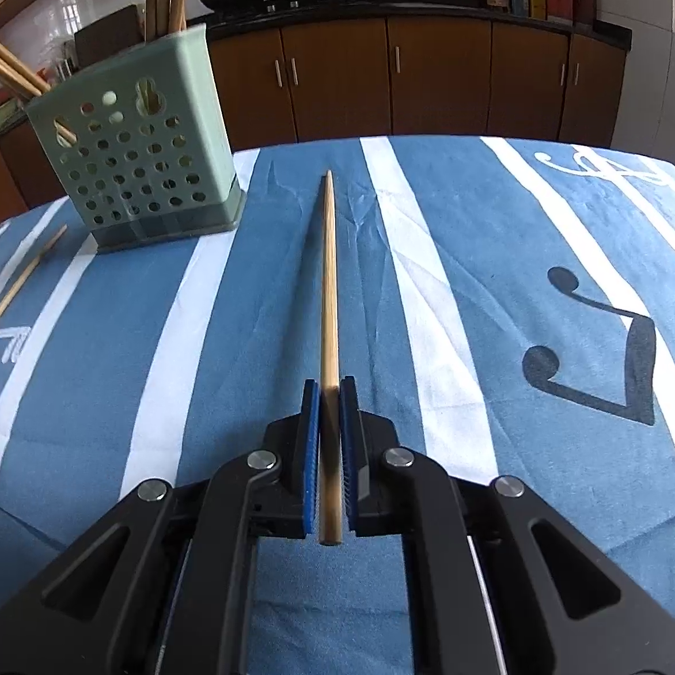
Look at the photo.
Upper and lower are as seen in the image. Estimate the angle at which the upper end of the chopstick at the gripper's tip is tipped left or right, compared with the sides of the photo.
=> 0 degrees
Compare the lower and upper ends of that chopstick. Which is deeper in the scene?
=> upper
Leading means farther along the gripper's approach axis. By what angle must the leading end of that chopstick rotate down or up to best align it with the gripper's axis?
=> turn it 30 degrees down
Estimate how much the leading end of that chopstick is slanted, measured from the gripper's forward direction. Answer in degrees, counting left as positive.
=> 0
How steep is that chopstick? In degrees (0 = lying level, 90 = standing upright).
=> 2 degrees
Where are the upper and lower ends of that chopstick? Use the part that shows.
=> x=329, y=170 and x=330, y=545
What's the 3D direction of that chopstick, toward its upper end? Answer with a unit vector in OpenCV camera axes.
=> (-0.02, -0.78, 0.63)
